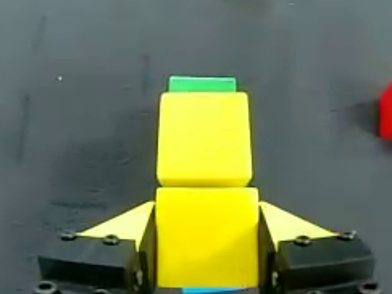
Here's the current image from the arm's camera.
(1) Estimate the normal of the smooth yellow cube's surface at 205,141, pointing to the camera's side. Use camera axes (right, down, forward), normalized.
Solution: x=-0.04, y=-0.29, z=-0.96
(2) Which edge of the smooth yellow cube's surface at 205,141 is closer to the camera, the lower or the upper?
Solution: Lower.
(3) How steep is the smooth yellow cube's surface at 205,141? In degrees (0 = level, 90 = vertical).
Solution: 2 deg.
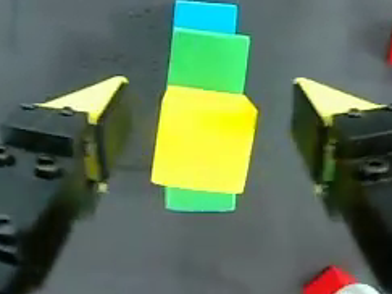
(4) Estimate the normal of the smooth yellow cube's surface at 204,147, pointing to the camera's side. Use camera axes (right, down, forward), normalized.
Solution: x=0.02, y=0.33, z=-0.94
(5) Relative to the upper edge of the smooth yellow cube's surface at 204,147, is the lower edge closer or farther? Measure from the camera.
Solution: Farther.
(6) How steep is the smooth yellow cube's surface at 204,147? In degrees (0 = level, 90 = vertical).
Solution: 0 deg.
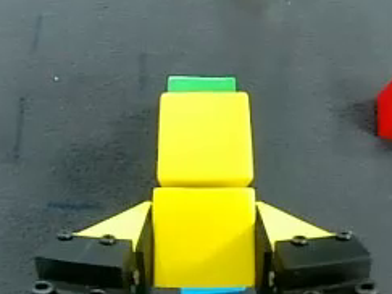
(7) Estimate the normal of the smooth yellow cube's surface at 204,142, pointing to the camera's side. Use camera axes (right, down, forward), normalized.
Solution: x=-0.02, y=-0.18, z=-0.98
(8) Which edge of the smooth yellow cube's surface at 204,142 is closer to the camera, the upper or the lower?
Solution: Lower.
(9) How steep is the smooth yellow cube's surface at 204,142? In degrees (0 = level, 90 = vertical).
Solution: 7 deg.
